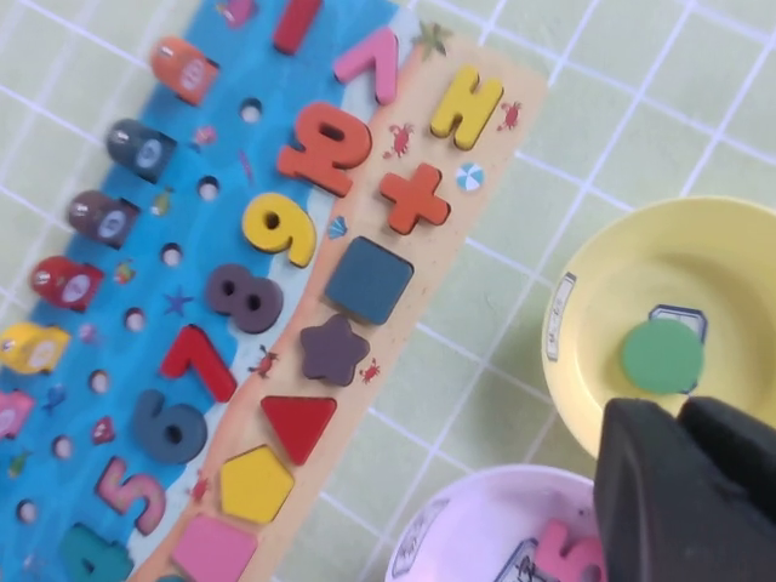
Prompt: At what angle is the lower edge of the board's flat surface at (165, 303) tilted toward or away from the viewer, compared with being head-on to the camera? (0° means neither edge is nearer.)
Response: toward by 7°

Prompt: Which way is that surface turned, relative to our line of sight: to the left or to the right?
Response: left

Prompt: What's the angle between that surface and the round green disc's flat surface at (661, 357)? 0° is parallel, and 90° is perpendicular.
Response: 2°

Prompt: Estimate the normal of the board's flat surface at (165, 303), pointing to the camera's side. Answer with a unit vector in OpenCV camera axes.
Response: (-0.20, -0.13, -0.97)

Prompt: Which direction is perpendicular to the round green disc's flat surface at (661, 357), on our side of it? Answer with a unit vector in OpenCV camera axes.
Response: (-0.23, -0.13, -0.96)

